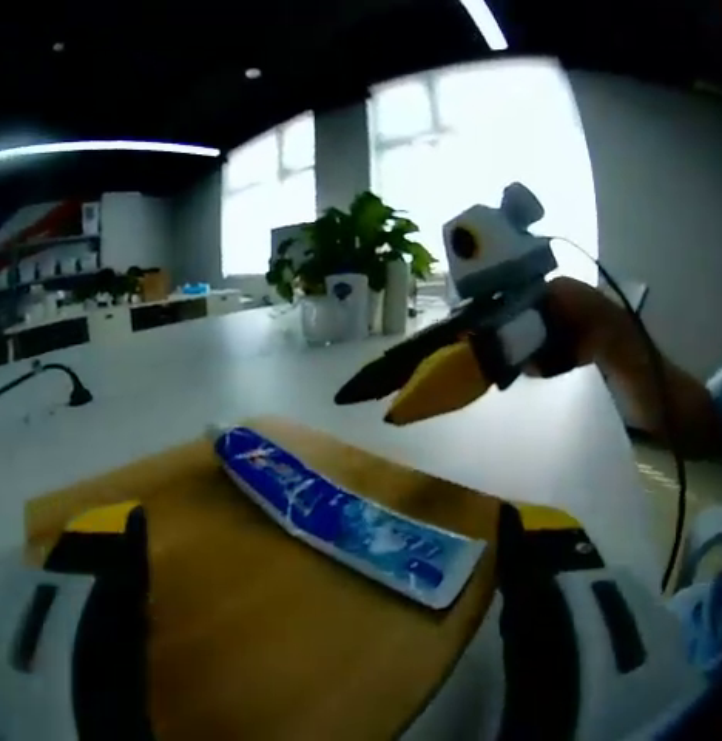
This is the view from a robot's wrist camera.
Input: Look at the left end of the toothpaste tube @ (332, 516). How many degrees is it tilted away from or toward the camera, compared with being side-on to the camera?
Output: away by 31 deg
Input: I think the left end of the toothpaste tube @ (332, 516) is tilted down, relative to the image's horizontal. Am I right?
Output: no
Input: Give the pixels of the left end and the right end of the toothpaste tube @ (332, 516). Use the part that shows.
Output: (207, 431) and (465, 584)
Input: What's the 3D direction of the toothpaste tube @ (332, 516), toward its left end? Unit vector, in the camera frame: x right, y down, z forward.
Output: x=-0.82, y=-0.25, z=0.51
